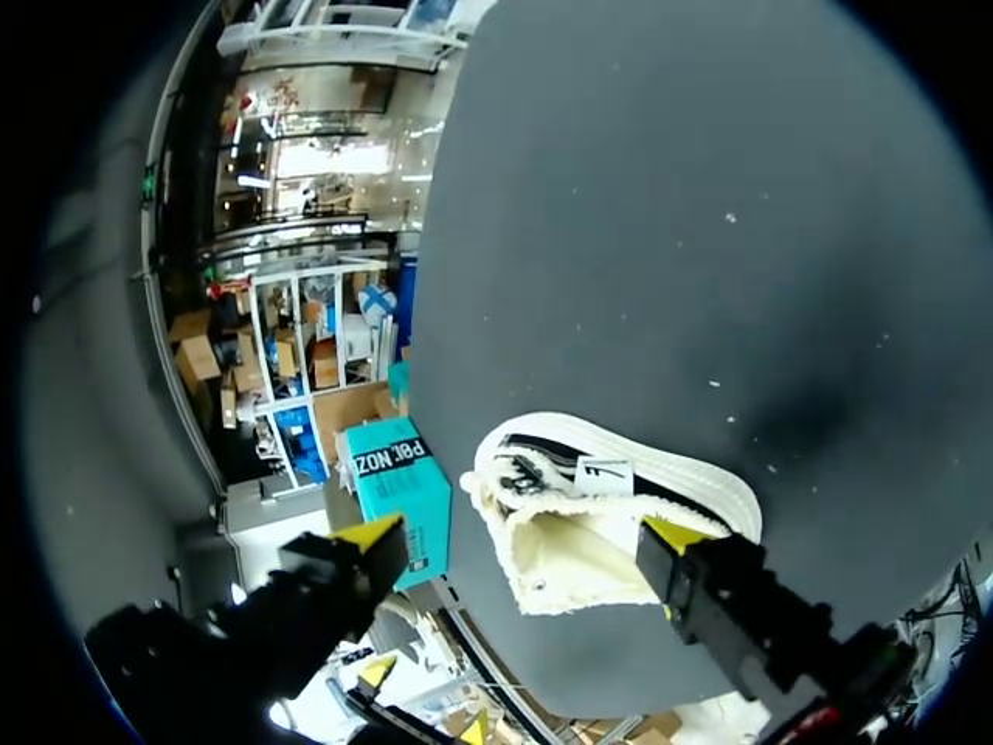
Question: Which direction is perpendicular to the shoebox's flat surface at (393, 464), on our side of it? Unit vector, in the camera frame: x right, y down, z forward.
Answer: x=0.16, y=-0.86, z=-0.48

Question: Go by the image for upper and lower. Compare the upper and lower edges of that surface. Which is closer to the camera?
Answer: Lower

